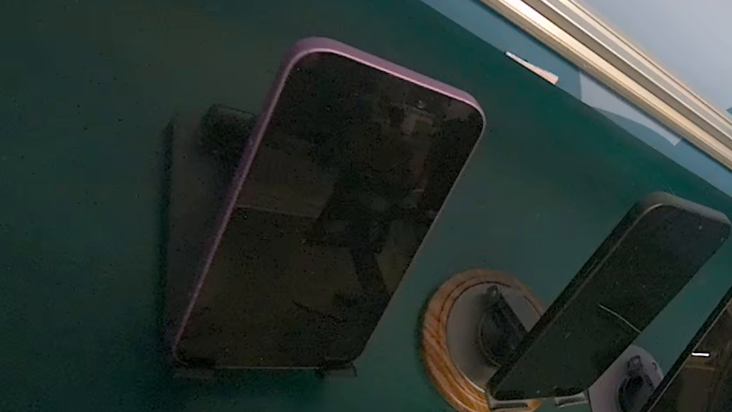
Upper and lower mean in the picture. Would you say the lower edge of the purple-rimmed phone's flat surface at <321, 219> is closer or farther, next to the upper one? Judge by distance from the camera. Farther.
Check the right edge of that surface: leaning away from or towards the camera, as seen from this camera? Away.
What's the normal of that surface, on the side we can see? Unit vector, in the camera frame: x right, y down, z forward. (0.16, 0.61, -0.77)
